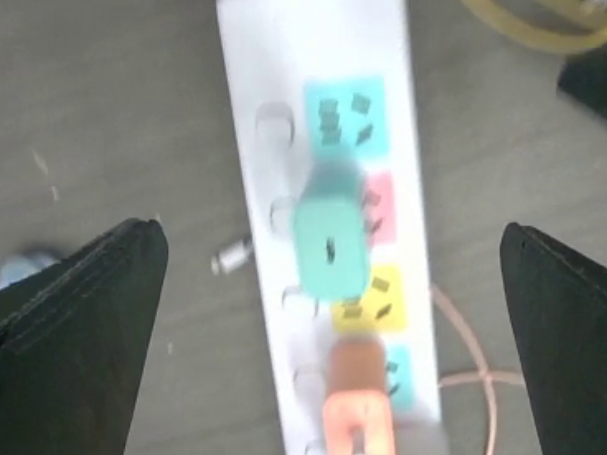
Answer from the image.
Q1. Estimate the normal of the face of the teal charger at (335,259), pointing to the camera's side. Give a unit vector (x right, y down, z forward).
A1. x=-0.13, y=0.32, z=-0.94

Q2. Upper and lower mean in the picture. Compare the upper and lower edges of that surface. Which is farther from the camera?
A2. Lower.

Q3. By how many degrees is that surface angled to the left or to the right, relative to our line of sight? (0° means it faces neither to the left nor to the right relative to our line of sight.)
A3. Left by 5 deg.

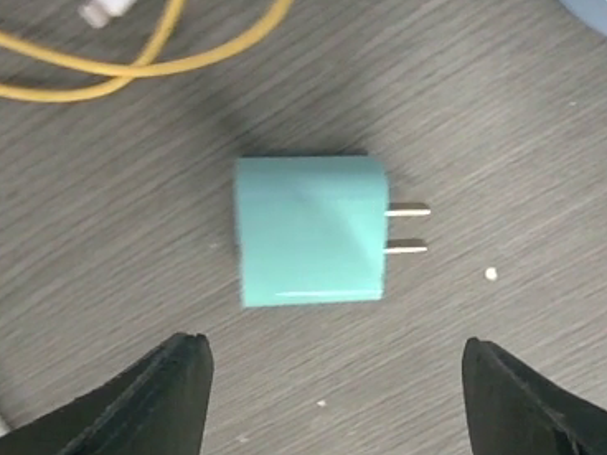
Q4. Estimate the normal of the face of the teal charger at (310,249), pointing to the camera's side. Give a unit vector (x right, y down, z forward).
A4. x=0.08, y=0.43, z=-0.90

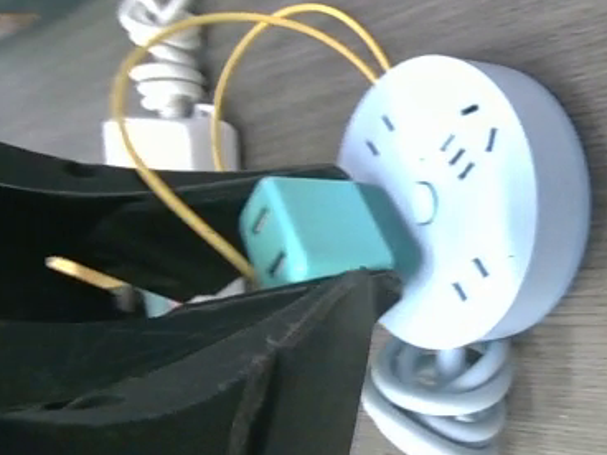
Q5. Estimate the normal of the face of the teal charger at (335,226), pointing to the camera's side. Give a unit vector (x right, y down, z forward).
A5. x=0.29, y=-0.67, z=-0.68

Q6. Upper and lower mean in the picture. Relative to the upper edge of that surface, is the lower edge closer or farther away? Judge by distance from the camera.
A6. Closer.

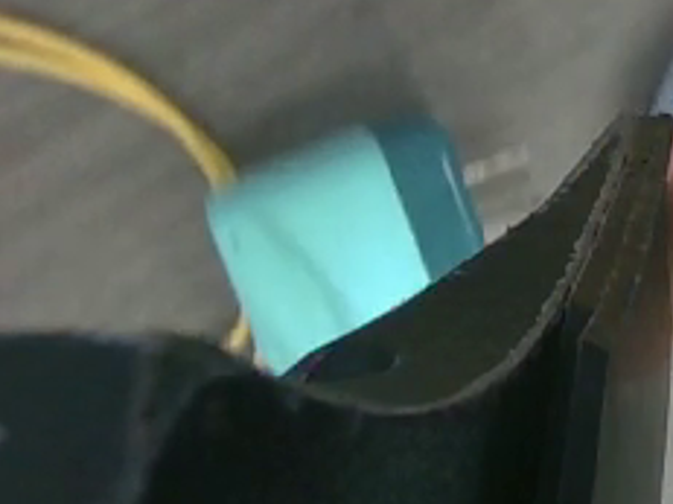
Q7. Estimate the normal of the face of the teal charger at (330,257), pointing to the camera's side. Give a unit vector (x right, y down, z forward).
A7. x=0.01, y=0.27, z=-0.96

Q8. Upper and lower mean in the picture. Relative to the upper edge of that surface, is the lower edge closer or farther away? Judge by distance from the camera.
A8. Farther away.

